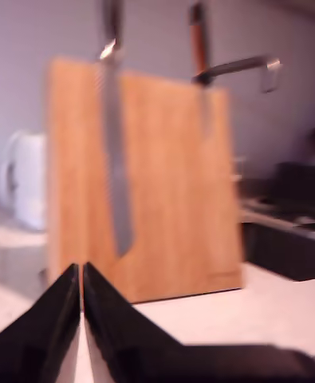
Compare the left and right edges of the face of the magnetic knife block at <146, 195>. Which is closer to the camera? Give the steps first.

Normal (right, down, forward): [0.61, -0.09, -0.79]
Result: left

